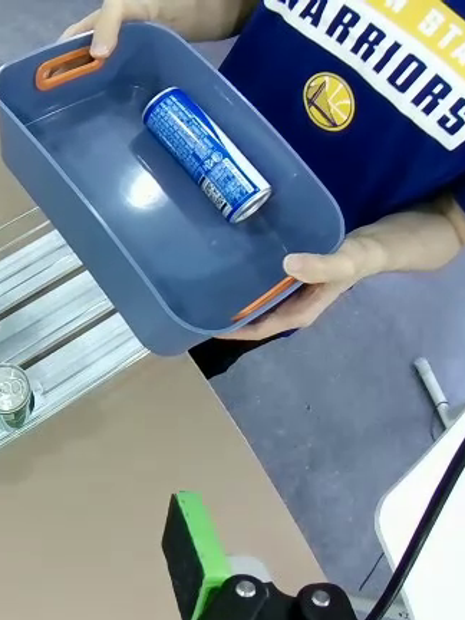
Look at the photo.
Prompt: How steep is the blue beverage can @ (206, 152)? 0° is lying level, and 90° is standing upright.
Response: 2 degrees

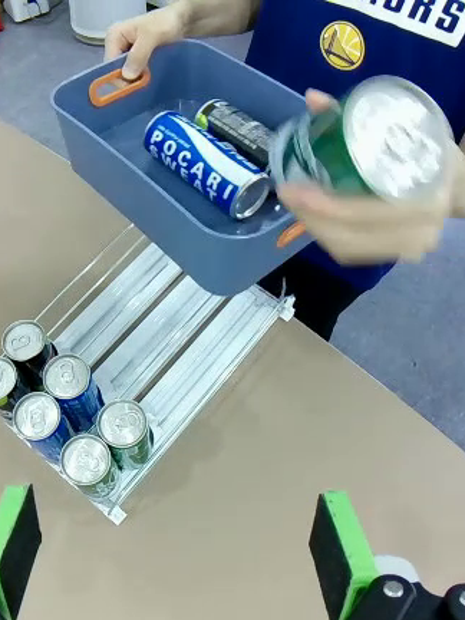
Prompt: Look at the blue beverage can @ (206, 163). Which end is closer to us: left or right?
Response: right

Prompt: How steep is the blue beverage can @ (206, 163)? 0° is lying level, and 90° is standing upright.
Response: 3 degrees

